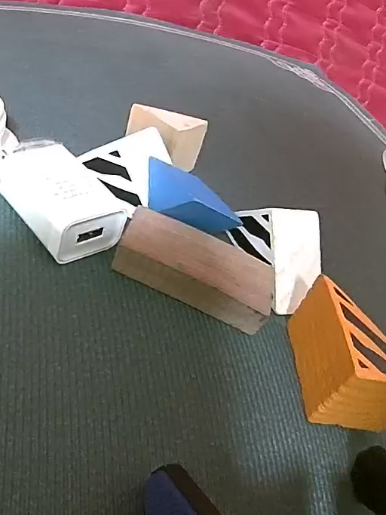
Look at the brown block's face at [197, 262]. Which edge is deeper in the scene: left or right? right
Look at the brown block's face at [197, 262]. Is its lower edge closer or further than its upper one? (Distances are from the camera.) closer
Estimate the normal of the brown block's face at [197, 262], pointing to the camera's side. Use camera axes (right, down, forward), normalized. (0.36, -0.67, -0.65)
